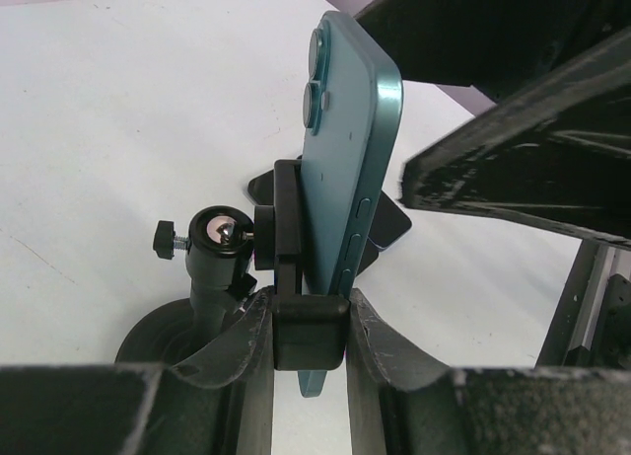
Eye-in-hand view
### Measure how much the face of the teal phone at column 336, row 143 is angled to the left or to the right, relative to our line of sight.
to the left by 72°

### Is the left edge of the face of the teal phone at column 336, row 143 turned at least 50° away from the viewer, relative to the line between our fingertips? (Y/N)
Y

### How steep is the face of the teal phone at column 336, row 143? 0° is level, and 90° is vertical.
83°

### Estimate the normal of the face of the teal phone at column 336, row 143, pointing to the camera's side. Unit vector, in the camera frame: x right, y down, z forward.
(-0.96, 0.00, -0.26)

